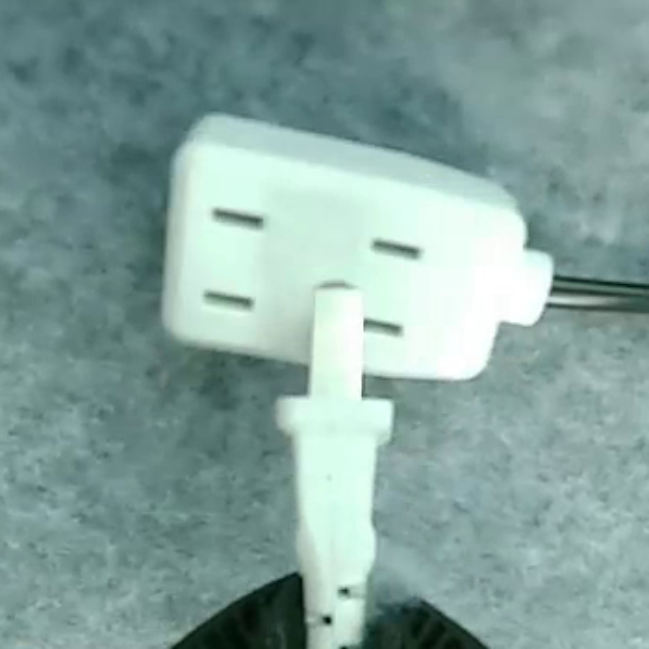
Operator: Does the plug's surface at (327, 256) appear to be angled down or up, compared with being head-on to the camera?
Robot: down
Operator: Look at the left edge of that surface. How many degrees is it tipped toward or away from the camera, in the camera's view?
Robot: 1° away from the camera
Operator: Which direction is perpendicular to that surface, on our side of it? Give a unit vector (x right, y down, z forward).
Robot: (-0.02, 0.40, -0.91)
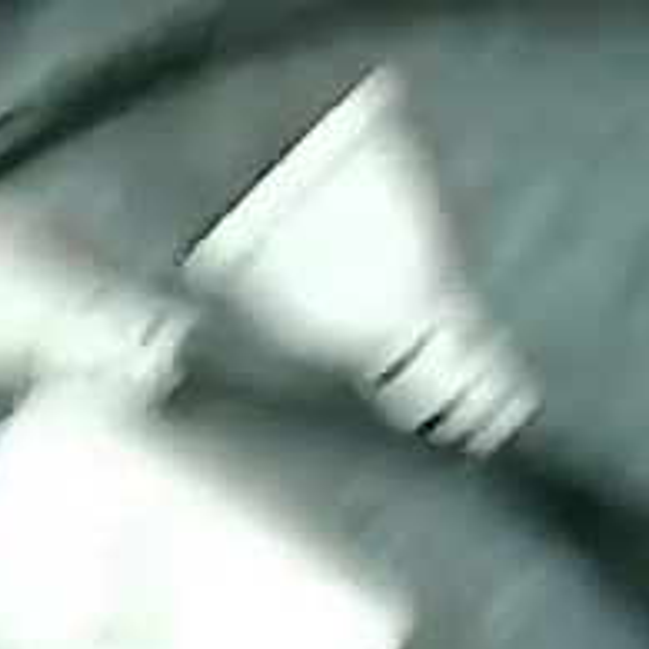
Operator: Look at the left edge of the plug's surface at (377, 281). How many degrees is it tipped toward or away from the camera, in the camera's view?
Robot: 6° away from the camera
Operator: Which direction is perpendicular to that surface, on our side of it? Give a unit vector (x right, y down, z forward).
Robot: (-0.14, 0.01, -0.99)
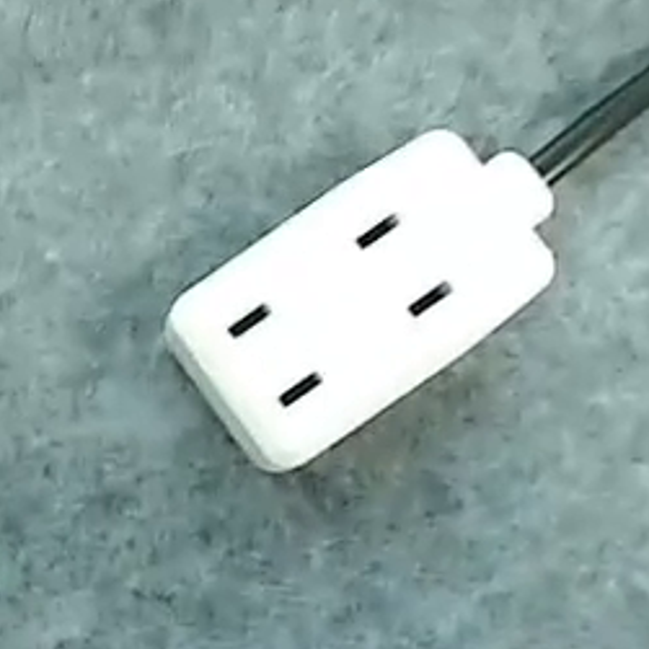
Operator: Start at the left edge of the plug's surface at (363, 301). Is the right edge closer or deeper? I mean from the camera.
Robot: deeper
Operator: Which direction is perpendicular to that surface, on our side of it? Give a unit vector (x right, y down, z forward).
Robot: (0.13, -0.15, -0.98)
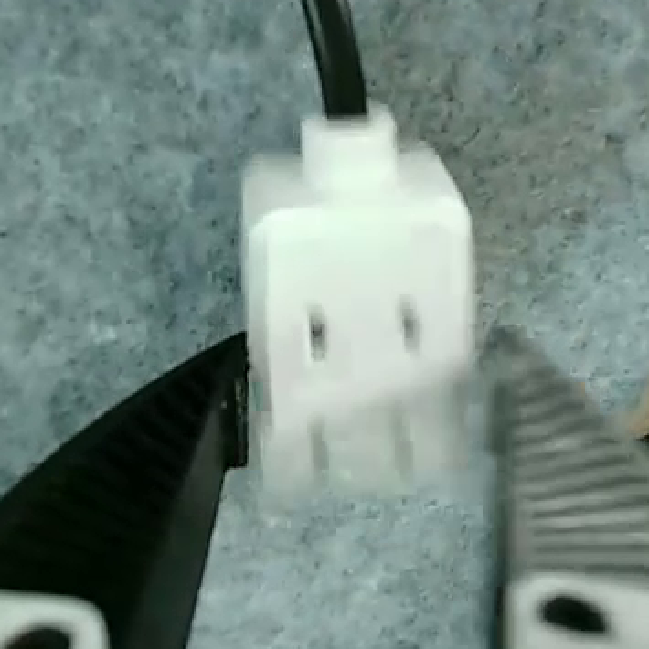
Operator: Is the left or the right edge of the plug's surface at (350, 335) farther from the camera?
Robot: the right edge
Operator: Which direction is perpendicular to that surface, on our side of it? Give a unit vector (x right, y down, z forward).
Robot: (0.10, 0.40, -0.91)
